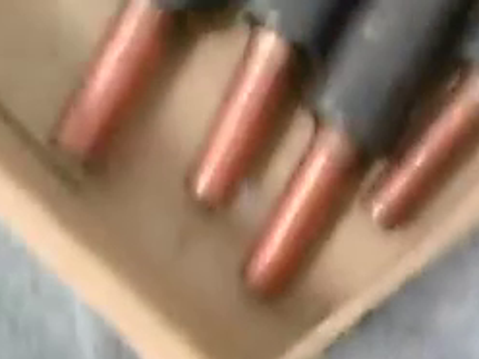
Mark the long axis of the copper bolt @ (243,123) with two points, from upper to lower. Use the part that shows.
(283,37) and (204,204)
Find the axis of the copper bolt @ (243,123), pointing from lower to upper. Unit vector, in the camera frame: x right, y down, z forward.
[0.46, -0.88, -0.07]
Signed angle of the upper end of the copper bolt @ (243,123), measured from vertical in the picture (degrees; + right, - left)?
25
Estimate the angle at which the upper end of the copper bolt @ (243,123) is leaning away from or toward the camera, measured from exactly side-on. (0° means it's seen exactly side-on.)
Toward by 1 deg
